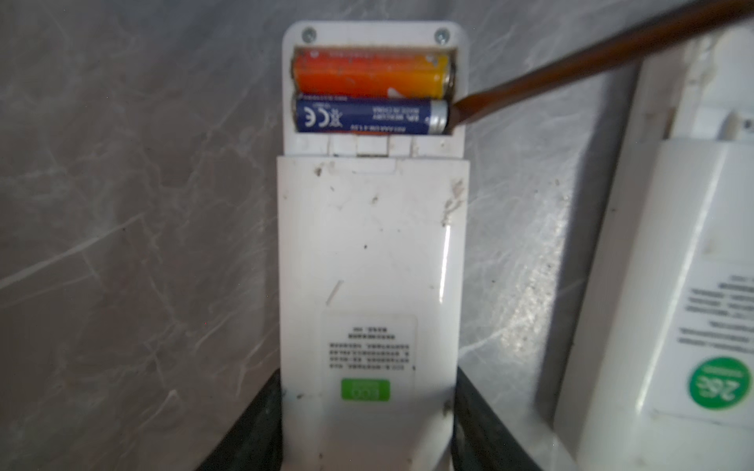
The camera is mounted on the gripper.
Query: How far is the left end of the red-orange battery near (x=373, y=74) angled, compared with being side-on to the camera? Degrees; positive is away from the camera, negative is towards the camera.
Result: 3
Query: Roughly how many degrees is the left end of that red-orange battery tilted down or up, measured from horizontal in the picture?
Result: 4° up
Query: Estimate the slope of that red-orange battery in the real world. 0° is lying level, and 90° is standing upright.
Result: 4°
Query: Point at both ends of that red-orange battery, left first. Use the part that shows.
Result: (x=292, y=69) and (x=453, y=79)
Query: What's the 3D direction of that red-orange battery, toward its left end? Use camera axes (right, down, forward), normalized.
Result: (-1.00, -0.07, 0.00)
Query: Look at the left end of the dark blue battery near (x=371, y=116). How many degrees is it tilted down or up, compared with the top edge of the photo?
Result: 1° up
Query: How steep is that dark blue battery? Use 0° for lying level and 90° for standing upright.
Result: 4°
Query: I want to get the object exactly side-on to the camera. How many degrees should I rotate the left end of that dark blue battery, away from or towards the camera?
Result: turn it 2° towards the camera
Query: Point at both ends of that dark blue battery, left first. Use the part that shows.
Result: (x=295, y=114) and (x=447, y=117)
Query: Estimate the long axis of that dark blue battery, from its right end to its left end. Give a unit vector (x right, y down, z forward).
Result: (-1.00, -0.03, 0.00)
